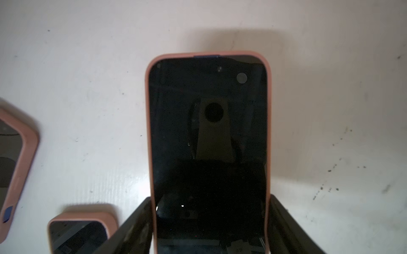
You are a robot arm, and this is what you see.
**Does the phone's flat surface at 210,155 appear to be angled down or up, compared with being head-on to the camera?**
Down

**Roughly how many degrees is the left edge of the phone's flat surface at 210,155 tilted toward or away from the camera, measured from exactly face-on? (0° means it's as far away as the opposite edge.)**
0 deg

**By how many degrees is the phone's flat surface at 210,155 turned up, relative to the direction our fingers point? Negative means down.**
24

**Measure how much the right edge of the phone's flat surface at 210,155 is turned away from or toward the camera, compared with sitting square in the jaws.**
2 deg toward

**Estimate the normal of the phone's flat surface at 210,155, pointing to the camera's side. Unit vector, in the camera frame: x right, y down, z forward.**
x=-0.06, y=0.07, z=-1.00

